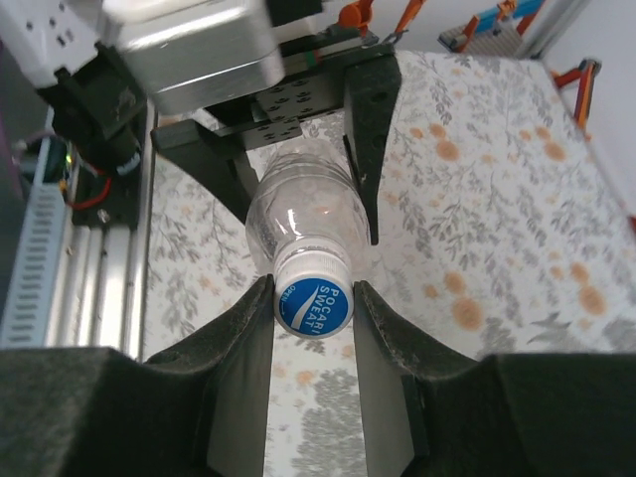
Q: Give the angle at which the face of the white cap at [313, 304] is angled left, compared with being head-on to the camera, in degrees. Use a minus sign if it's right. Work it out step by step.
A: Normal (right, down, forward): x=0.05, y=0.31, z=-0.95
Result: -2
